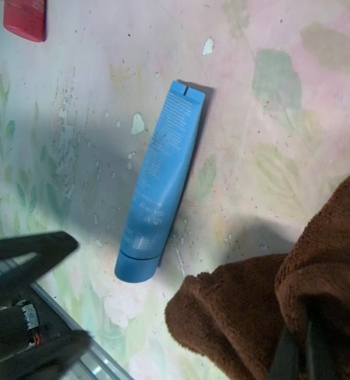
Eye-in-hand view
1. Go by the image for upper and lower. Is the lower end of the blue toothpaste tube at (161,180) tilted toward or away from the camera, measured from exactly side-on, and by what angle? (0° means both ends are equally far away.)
Away by 24 degrees
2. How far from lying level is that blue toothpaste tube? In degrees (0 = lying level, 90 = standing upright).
3 degrees
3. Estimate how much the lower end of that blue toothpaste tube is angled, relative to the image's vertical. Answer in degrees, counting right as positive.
-16
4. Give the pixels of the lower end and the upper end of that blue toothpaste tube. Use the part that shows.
(131,282) and (188,85)
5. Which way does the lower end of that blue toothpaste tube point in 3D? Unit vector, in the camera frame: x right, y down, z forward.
(-0.26, 0.89, 0.37)
